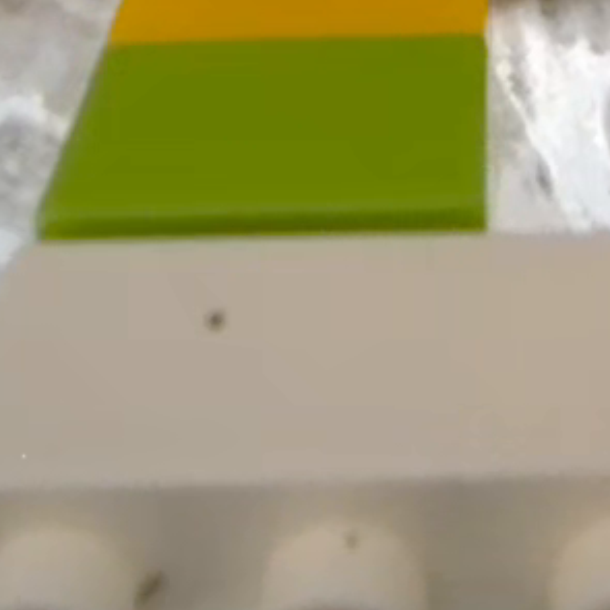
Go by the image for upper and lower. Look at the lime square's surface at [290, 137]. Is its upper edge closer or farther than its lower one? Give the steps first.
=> Normal (right, down, forward): x=-0.05, y=-0.66, z=-0.75
Result: Farther
